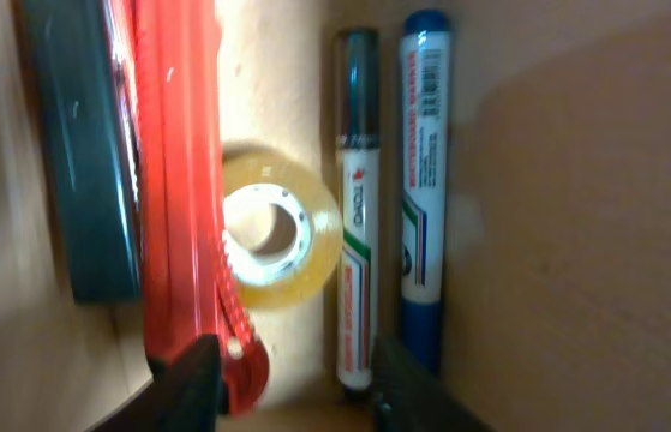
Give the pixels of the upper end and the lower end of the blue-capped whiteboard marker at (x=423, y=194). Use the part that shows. (x=424, y=10) and (x=422, y=370)
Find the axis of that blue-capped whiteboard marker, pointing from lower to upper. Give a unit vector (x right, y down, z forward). (-0.03, -0.98, -0.18)
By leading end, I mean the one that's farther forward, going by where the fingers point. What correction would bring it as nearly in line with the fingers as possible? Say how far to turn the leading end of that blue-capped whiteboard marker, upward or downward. Turn it 74 degrees down
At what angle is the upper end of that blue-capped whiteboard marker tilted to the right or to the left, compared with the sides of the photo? 0 degrees
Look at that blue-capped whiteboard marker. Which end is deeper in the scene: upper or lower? Lower
